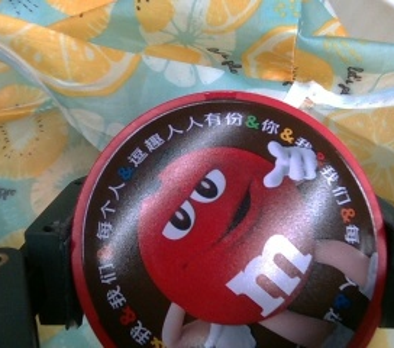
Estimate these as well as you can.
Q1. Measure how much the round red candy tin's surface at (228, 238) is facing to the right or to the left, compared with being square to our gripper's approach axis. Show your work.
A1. Normal (right, down, forward): [0.00, -0.10, -1.00]
Fingers: [-0.04, -0.32, 0.95]
Result: To the left by 3°

